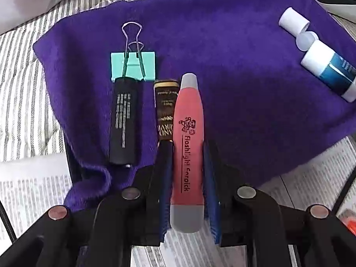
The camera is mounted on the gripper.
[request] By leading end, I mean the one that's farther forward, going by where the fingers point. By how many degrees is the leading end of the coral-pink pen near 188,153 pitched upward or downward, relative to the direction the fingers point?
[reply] 47° up
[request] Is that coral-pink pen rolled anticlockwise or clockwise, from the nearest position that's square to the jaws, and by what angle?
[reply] 1° clockwise
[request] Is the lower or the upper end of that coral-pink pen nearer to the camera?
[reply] Lower
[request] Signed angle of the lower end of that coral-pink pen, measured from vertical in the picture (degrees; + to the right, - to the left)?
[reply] -1
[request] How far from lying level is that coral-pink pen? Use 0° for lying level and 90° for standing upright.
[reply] 8°
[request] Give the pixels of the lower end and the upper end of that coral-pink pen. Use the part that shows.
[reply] 186,232 and 189,73
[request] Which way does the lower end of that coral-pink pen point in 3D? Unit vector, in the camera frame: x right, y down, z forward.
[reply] [-0.03, 0.96, -0.28]
